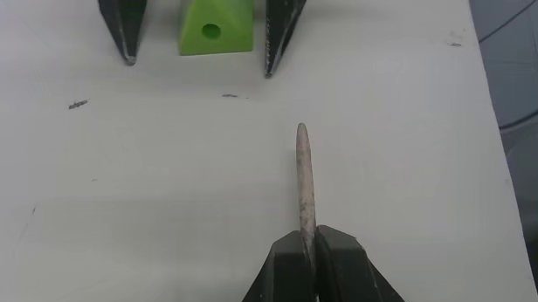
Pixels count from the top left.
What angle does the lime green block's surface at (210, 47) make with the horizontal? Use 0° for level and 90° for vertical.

78°.

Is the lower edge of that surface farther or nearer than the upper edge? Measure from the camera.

Farther.

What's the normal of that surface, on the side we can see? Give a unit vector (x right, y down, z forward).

[0.05, 0.72, -0.69]

